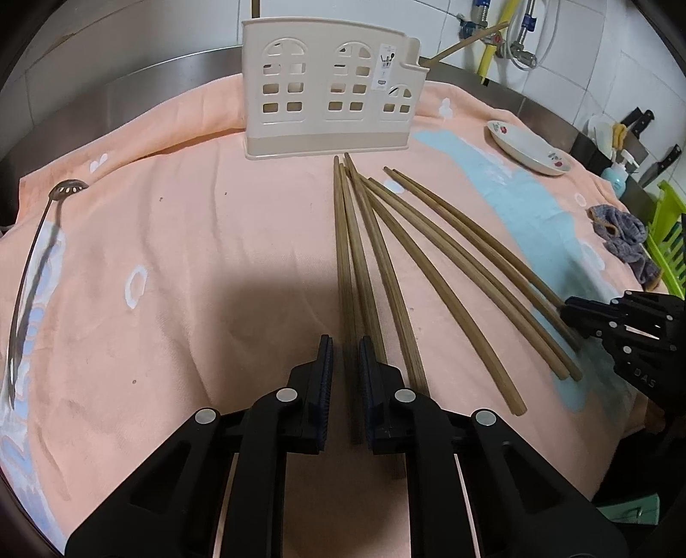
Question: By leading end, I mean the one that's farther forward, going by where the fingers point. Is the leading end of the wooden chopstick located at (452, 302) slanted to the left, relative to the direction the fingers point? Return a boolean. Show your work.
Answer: Ends: upper (369, 197); lower (522, 413)
Axis, lower to upper (right, down, forward): x=-0.41, y=-0.75, z=0.52
Fingers: x=0.00, y=-0.27, z=0.96
Result: True

